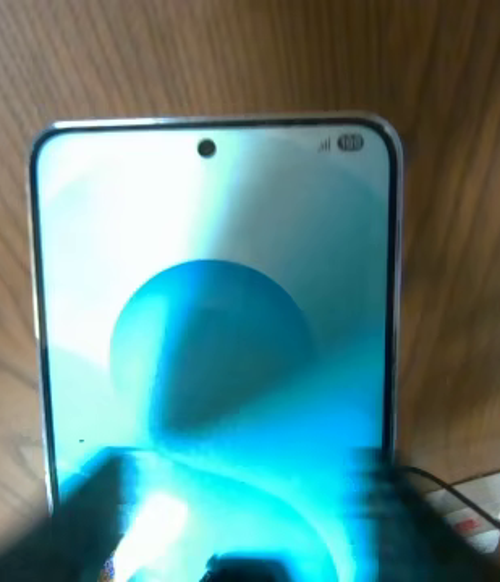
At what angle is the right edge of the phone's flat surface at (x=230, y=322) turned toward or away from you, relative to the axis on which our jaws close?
toward by 4 degrees

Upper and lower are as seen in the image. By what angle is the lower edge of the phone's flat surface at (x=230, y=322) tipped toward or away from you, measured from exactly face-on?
away by 13 degrees

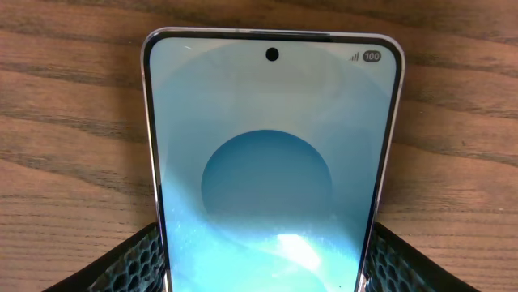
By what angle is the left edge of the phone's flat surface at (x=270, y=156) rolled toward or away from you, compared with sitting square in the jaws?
away by 2 degrees

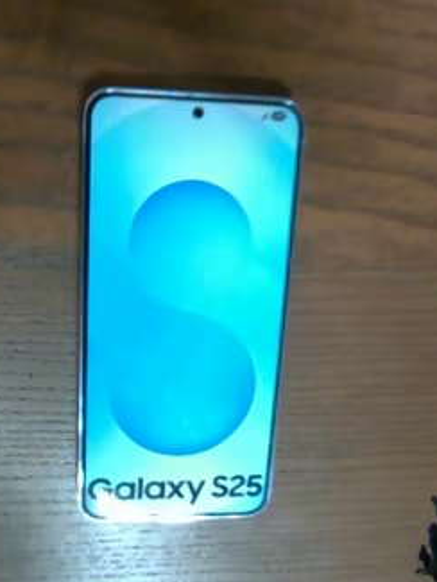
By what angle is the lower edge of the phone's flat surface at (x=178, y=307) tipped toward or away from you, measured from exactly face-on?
away by 13 degrees

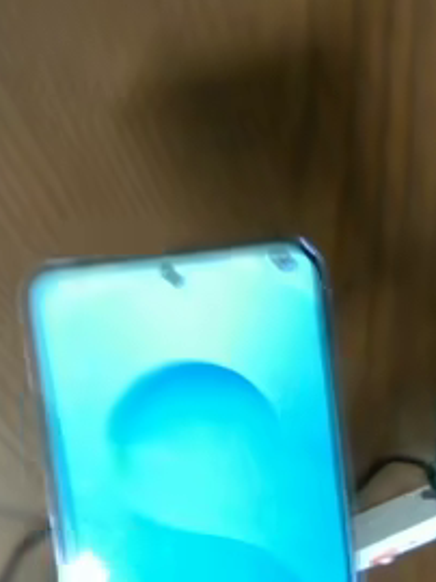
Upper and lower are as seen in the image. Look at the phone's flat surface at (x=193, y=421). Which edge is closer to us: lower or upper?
upper

